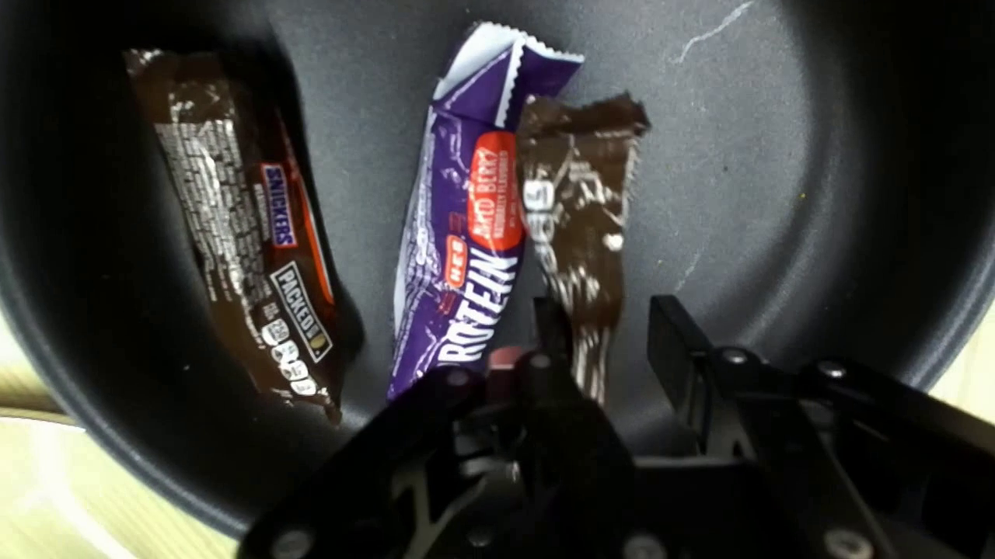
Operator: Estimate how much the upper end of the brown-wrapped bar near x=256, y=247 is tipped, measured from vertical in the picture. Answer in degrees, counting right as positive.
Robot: -17
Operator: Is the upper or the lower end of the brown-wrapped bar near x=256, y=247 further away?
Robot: the lower end
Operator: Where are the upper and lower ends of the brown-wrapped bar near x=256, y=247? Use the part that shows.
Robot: x=194, y=41 and x=312, y=432
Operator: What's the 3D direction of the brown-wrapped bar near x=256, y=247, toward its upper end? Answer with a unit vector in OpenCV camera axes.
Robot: x=-0.08, y=-0.89, z=-0.45
